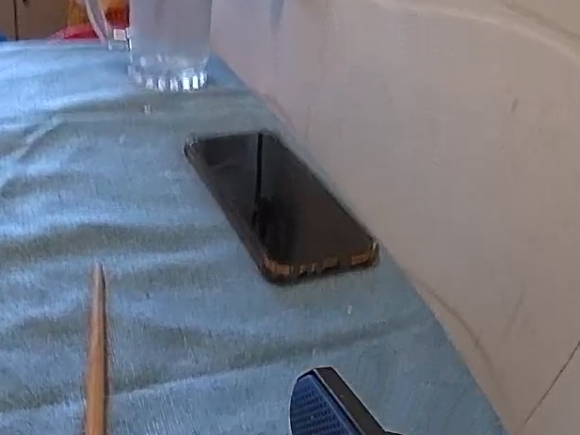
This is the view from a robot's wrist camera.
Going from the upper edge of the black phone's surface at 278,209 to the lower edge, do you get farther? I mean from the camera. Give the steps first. Normal (right, down, forward): [0.15, -0.81, -0.56]
Result: no
